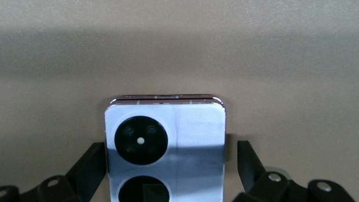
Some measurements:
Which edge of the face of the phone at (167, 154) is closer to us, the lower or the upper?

Upper.

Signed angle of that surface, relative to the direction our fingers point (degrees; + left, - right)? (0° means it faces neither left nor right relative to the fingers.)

-2

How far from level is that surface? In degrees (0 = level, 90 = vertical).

2 degrees.

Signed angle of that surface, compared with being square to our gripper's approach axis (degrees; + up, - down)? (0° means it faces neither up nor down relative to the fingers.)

-1

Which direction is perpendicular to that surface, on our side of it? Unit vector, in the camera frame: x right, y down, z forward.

(0.02, 0.29, -0.96)

